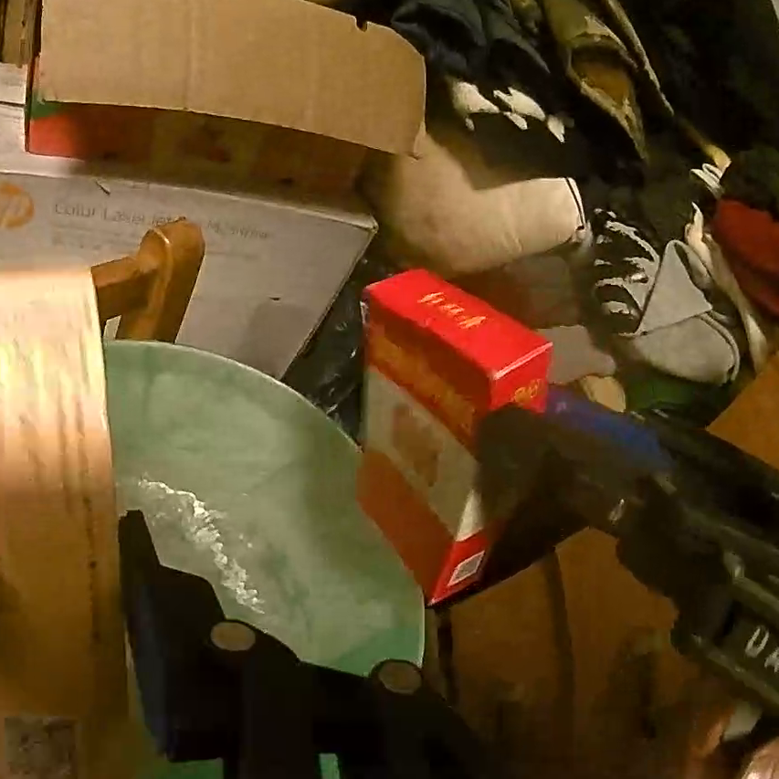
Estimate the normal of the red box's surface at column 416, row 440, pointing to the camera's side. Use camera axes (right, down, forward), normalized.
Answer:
(-0.79, 0.30, -0.53)
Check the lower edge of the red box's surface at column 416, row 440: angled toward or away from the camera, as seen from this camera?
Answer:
away from the camera
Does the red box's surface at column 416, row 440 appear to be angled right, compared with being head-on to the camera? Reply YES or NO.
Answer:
NO
